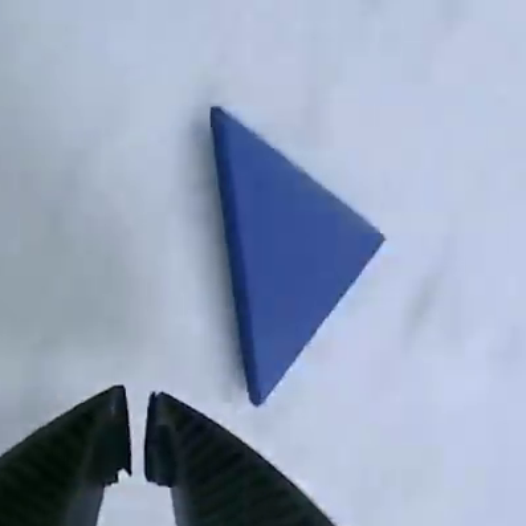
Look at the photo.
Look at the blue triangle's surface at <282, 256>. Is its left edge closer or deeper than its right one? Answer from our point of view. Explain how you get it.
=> Normal (right, down, forward): [0.20, 0.11, -0.97]
Result: closer
